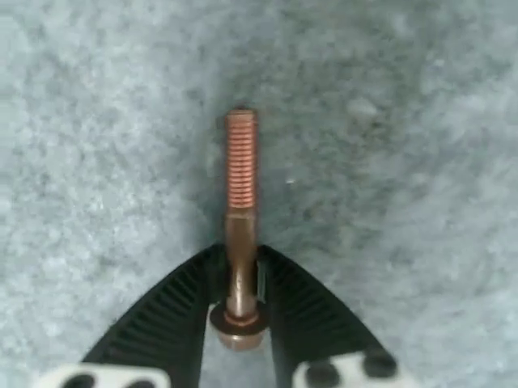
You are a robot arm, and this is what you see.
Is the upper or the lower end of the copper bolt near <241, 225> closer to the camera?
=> The upper end
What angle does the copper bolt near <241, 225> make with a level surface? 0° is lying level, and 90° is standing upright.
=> 10 degrees
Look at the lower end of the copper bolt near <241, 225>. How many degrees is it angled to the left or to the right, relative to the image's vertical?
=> 0 degrees
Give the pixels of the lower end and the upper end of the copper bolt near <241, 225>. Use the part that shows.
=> <241, 349> and <241, 109>
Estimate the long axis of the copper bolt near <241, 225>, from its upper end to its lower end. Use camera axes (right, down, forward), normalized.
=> [-0.01, 0.98, 0.21]
